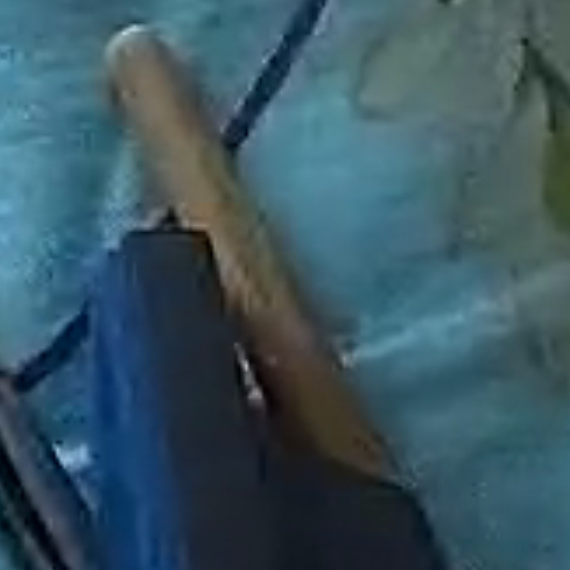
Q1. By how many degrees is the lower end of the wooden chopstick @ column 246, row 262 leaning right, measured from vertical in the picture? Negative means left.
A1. 29

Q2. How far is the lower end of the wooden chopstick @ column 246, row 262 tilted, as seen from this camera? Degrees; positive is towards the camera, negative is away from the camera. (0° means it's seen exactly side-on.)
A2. 13

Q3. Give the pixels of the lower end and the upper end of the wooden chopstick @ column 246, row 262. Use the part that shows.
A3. column 371, row 491 and column 120, row 32

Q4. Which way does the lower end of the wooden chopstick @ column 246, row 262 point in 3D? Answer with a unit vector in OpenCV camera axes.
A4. x=0.47, y=0.86, z=-0.21

